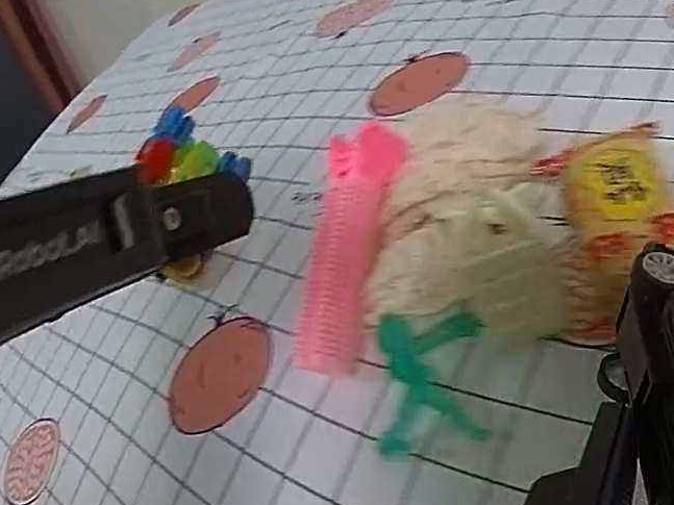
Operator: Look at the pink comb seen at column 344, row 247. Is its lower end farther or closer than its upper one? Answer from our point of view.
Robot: Closer.
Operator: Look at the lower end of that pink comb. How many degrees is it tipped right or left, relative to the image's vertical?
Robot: 10 degrees left.
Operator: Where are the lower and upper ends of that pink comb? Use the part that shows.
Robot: column 325, row 375 and column 372, row 120
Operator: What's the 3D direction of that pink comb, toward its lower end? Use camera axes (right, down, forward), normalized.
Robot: [-0.18, 0.92, -0.34]
